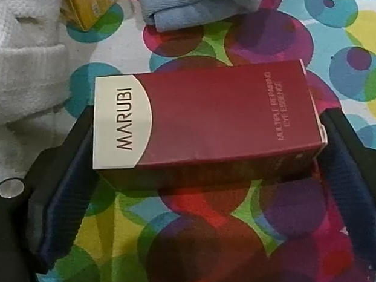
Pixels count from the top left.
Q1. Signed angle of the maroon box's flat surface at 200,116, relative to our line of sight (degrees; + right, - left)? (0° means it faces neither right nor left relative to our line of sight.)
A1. -1

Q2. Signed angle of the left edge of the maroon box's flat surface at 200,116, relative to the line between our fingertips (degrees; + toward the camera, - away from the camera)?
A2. 0

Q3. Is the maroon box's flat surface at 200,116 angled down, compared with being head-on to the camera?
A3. nope

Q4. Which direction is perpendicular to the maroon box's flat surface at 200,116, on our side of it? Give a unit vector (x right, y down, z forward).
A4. (-0.05, -0.30, -0.95)

